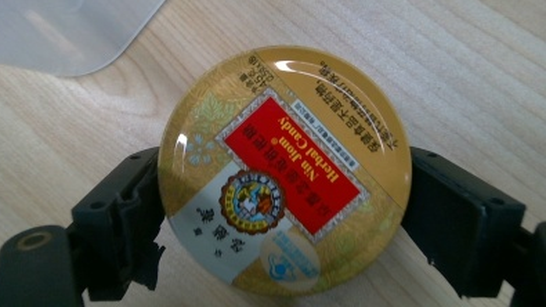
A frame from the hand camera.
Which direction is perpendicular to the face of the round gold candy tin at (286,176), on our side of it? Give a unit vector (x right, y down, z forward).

[-0.01, 0.06, -1.00]

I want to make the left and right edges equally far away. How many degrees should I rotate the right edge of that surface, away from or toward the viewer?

turn it 2° toward the viewer

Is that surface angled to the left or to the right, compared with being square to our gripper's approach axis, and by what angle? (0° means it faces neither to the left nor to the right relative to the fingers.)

5° to the left

